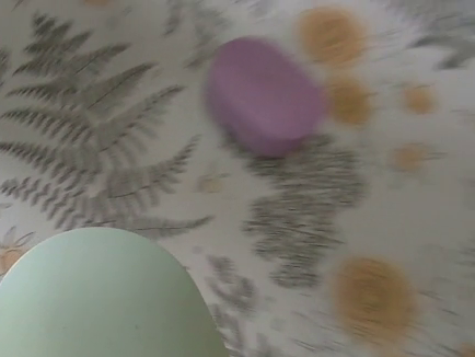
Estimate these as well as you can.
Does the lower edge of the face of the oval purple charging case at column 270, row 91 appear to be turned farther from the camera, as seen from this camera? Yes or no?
No

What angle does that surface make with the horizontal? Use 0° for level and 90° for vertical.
1 deg

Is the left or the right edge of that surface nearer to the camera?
Left

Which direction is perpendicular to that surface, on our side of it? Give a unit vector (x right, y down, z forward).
[0.27, -0.41, -0.87]

